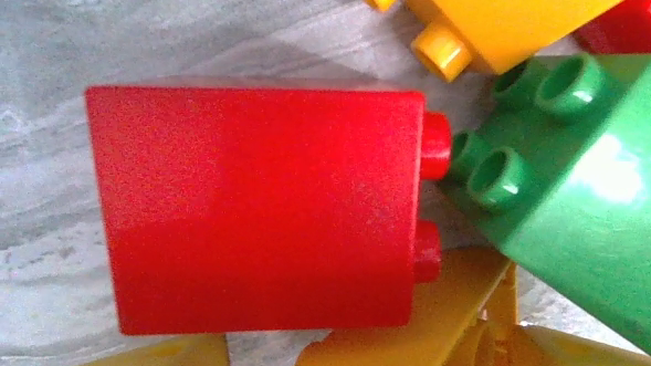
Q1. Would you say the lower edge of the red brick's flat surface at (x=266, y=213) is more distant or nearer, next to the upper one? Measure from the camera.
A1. more distant

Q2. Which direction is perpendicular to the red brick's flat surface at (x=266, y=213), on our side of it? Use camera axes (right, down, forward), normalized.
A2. x=0.04, y=0.27, z=-0.96

